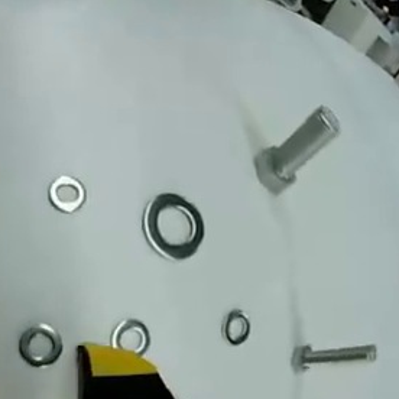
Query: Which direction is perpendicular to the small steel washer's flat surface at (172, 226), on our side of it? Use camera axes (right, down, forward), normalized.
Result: [0.48, -0.42, -0.77]
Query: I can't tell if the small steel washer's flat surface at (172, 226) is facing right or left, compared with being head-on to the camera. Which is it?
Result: Right
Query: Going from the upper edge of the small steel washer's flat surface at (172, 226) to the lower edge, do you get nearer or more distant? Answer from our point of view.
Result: Nearer
